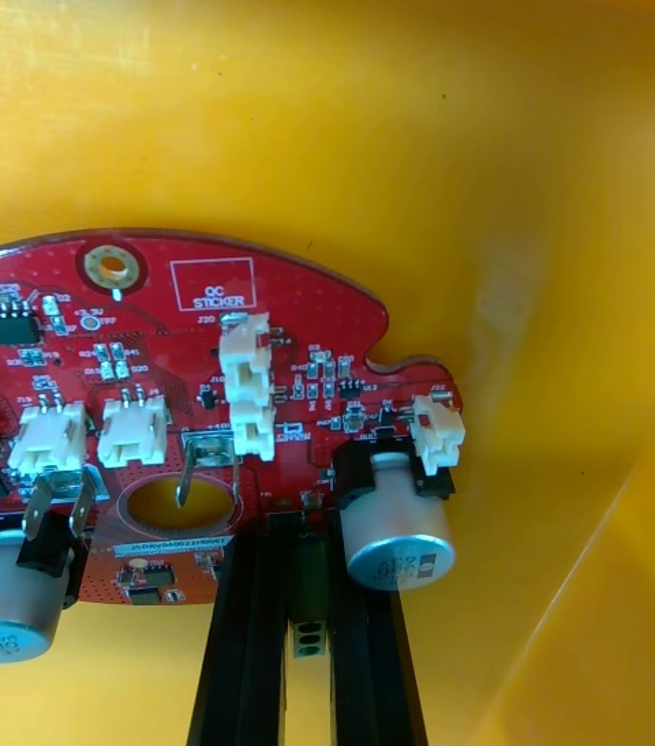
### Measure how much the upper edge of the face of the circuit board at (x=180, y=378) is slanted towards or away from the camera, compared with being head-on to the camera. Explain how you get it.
Normal (right, down, forward): [0.10, 0.64, -0.76]
Result: 41° towards the camera

